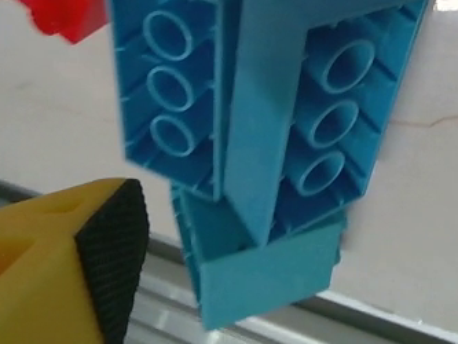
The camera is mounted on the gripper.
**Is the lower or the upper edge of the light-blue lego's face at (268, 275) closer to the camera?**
Upper

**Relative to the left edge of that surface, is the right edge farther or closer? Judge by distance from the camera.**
Farther

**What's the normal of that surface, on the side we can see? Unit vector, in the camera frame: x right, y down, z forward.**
[0.29, 0.69, -0.66]

